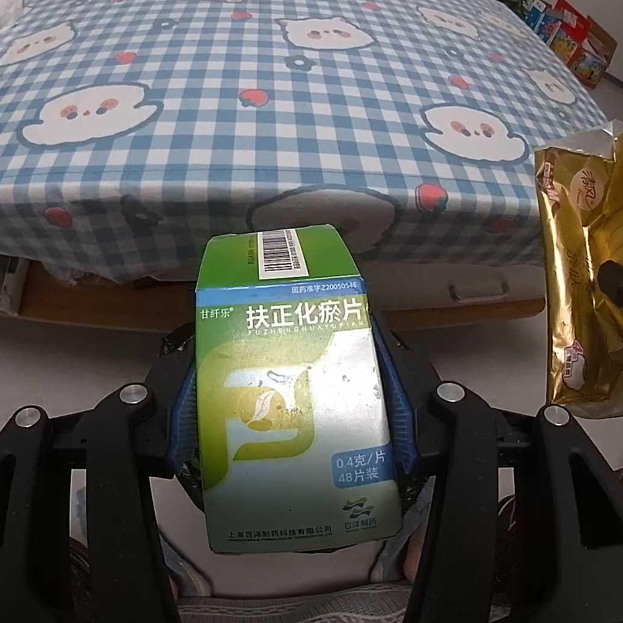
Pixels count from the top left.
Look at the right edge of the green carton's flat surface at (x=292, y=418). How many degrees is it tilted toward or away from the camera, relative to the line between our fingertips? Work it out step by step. Normal (right, down, forward): (0.05, -0.35, -0.93)
Line between the fingertips: (1.00, 0.00, 0.07)
Result: toward by 1 degree
